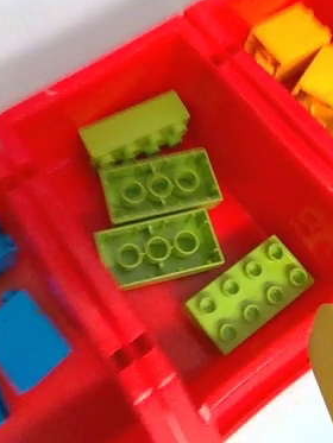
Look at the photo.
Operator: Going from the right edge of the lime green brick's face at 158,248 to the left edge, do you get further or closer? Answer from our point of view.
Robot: closer
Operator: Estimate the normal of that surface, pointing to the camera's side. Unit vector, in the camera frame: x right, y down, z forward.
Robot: [0.19, -0.15, -0.97]
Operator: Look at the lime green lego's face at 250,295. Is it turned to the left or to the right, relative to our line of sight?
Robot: right
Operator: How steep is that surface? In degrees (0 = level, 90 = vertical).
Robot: 0 degrees
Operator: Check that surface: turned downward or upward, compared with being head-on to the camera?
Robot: up
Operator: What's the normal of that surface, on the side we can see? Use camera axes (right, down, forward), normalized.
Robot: [0.17, -0.27, -0.95]
